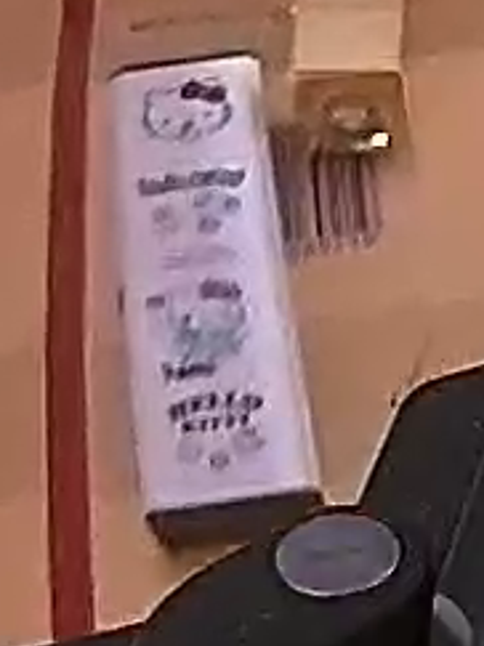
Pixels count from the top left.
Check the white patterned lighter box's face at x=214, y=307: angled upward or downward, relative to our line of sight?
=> Up.
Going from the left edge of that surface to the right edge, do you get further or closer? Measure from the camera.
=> Closer.
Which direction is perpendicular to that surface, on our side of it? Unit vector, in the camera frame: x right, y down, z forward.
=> x=-0.19, y=-0.50, z=-0.85
